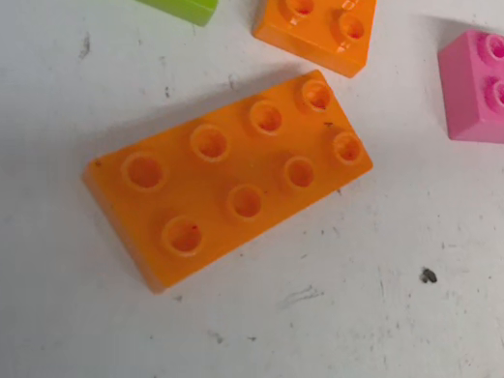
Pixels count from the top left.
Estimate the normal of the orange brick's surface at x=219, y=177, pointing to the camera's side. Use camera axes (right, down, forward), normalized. (0.33, -0.22, -0.92)
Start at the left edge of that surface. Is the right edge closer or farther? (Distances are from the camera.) farther
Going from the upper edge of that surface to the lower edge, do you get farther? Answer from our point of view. no
